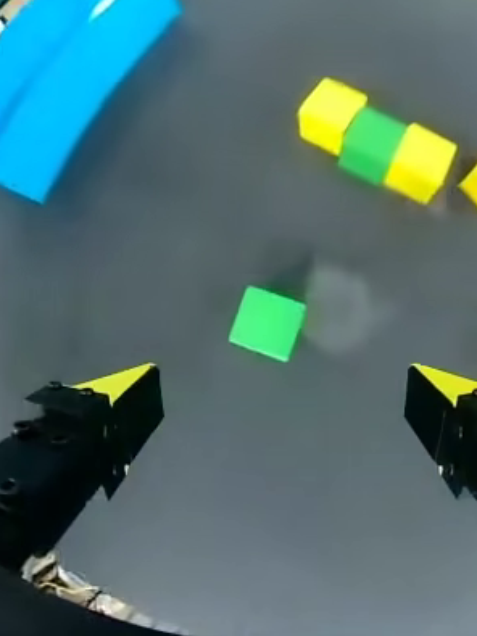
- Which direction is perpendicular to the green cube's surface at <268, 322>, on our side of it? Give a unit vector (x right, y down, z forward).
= [-0.23, -0.03, -0.97]
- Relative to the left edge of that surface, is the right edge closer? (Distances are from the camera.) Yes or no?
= yes
